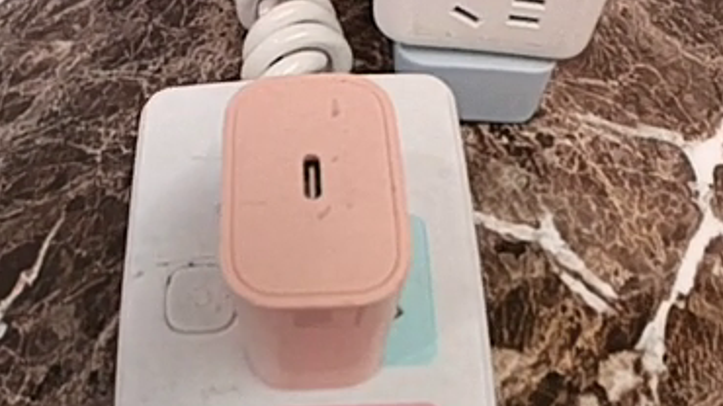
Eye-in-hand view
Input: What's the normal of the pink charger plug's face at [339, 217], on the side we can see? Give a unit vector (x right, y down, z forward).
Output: [0.02, -0.52, -0.85]
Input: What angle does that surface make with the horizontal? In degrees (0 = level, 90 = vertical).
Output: 0°.
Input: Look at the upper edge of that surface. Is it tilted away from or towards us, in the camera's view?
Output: Away.
